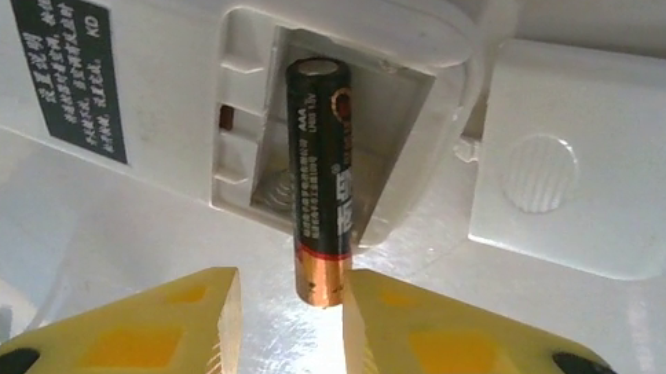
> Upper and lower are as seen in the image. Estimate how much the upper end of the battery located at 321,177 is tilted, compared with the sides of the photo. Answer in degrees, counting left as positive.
0
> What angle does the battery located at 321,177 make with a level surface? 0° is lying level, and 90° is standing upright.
15 degrees
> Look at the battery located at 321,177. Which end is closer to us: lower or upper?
The upper end
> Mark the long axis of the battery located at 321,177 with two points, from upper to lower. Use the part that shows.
320,56 and 322,305
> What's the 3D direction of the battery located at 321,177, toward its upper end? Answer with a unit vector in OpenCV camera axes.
x=0.01, y=-0.80, z=-0.60
